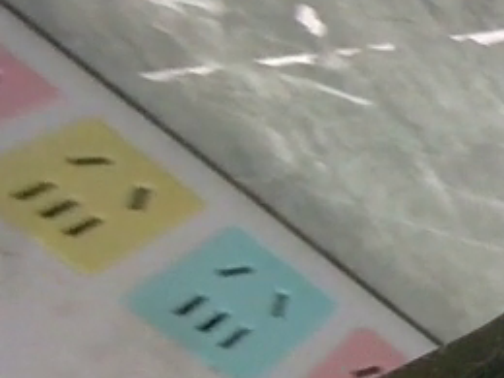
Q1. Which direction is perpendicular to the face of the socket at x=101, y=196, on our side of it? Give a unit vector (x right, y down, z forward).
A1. (0.30, -0.57, -0.76)

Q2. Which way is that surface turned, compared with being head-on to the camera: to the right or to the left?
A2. right

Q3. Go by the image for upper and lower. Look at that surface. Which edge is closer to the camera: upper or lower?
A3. lower

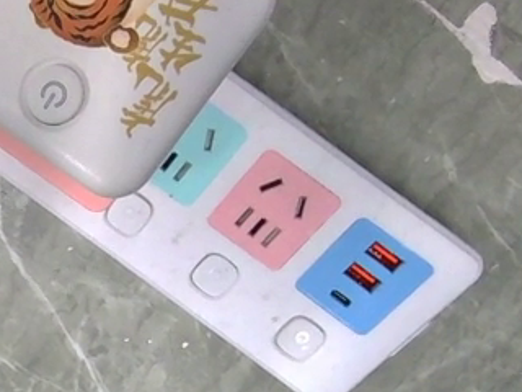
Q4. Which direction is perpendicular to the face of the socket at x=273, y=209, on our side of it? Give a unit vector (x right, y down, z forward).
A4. (0.14, 0.17, -0.97)

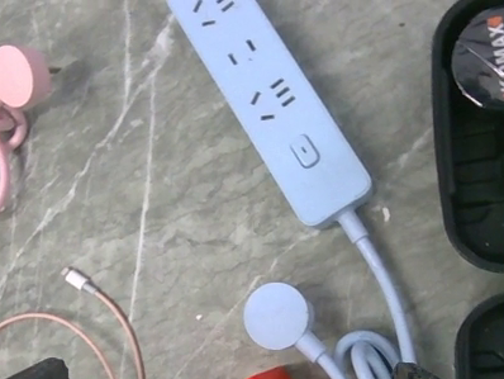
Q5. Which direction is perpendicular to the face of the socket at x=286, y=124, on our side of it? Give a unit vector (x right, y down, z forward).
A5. (-0.32, -0.19, -0.93)

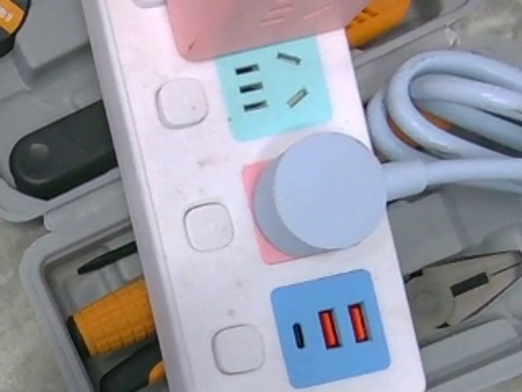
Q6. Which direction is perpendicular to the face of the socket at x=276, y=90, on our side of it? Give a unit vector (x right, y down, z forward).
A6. (0.33, -0.27, -0.91)

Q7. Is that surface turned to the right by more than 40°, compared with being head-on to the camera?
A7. no

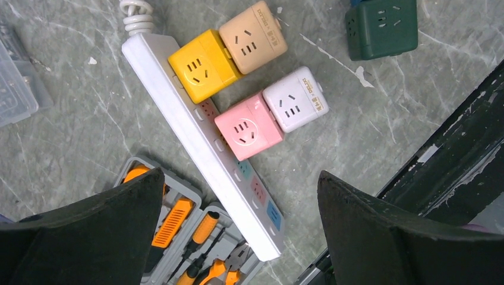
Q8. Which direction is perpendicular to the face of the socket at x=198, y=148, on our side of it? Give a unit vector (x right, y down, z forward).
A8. (-0.09, 0.26, -0.96)

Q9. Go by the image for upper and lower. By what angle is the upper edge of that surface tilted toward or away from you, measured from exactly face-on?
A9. 17° toward

